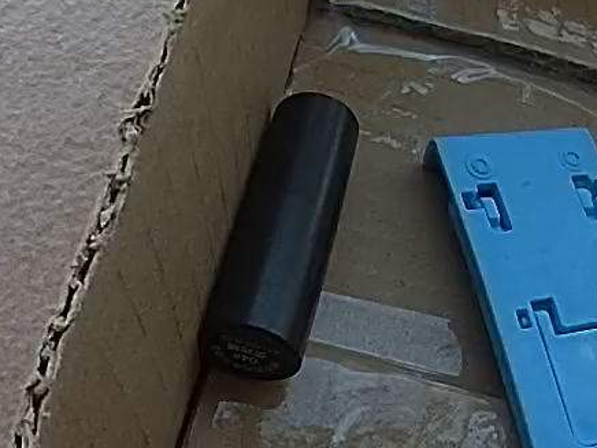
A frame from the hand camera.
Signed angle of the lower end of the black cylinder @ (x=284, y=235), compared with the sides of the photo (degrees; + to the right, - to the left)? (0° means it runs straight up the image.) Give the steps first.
Ends: lower (x=245, y=375); upper (x=321, y=93)
Result: -15
